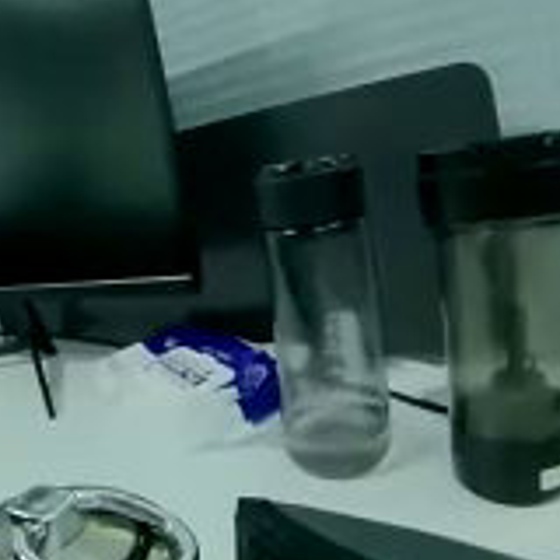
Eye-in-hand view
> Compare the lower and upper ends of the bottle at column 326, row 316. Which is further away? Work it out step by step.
Ends: upper column 305, row 160; lower column 337, row 478
Axis, lower to upper (right, down, forward): (-0.13, -0.96, -0.23)
Result: The lower end
